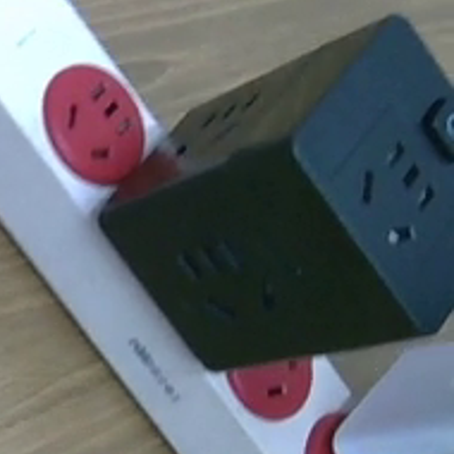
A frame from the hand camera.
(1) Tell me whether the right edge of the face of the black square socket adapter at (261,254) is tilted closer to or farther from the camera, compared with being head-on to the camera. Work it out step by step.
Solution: Normal (right, down, forward): x=-0.41, y=0.53, z=-0.74
Result: Closer to the camera
